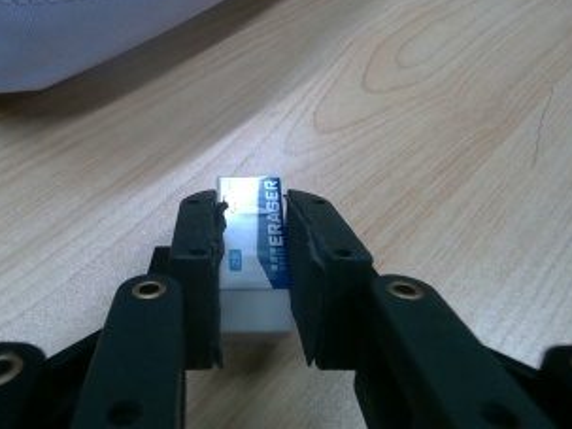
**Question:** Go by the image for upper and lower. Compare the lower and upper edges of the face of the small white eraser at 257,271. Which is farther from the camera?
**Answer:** the upper edge

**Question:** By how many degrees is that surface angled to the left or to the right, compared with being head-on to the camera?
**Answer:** to the right by 7 degrees

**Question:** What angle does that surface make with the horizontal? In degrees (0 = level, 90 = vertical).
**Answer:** 1 degree

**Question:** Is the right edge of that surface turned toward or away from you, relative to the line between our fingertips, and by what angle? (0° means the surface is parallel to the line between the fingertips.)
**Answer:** away from me by 1 degree

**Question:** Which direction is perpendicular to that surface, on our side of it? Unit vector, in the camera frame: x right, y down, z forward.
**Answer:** [0.17, -0.51, -0.84]

